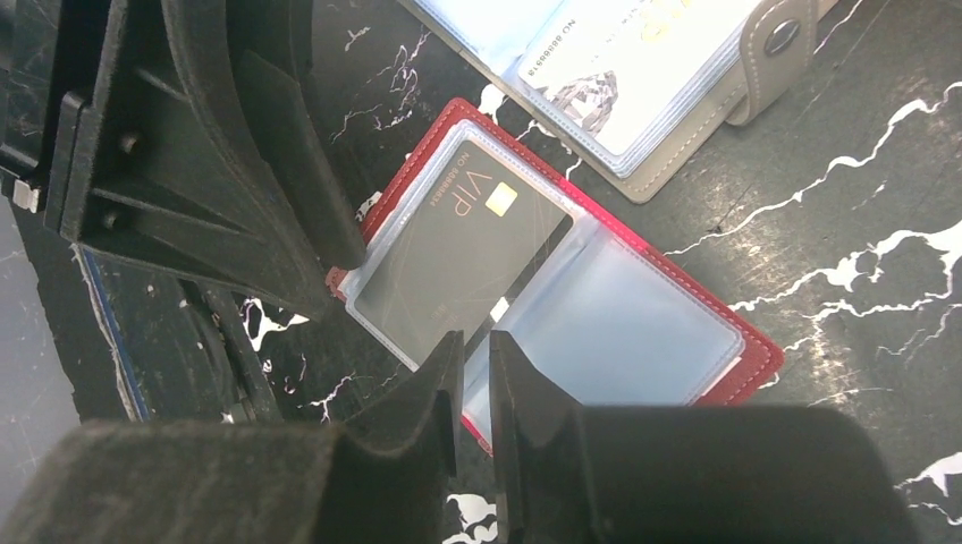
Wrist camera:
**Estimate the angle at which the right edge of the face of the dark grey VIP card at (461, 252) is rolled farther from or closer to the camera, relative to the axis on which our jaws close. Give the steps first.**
Normal (right, down, forward): (-0.32, 0.04, -0.95)
Line between the fingertips: (1.00, -0.01, 0.01)
Result: 19 degrees closer

